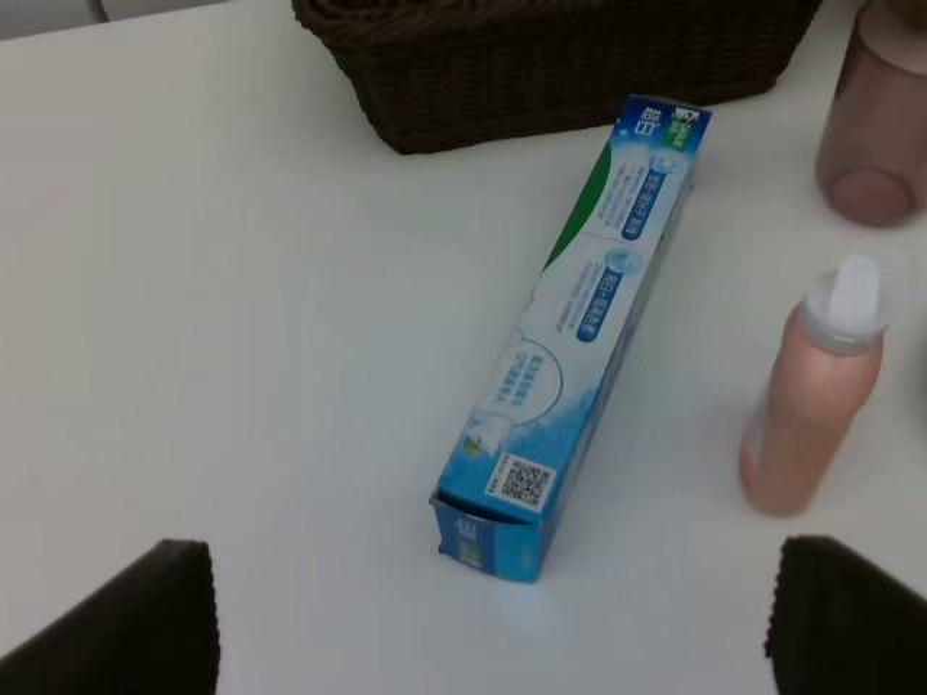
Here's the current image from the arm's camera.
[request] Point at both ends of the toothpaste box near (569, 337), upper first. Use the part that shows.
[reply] (675, 99) and (468, 565)
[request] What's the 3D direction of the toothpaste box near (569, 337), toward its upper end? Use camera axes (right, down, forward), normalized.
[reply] x=0.39, y=-0.75, z=0.53
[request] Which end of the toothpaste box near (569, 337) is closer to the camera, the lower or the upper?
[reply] Lower
